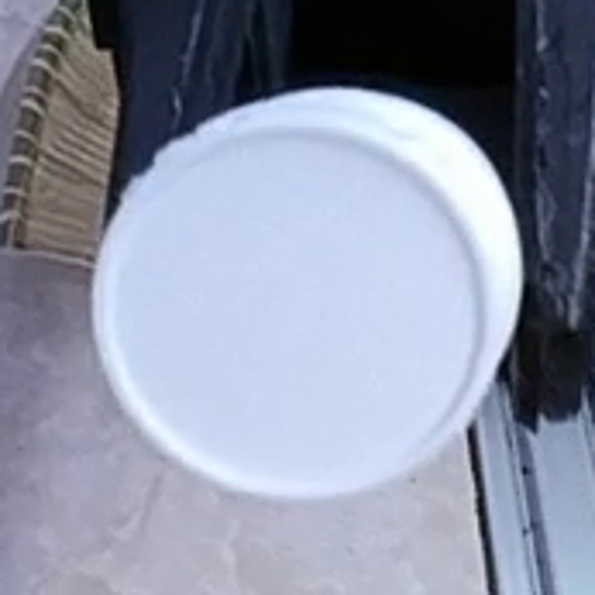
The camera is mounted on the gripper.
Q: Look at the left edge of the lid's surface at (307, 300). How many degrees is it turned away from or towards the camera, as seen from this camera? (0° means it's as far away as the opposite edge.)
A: away by 10 deg
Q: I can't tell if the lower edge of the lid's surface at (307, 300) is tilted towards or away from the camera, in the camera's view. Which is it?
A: away
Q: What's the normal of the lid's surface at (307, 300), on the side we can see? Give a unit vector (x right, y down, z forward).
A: [-0.17, 0.27, -0.95]
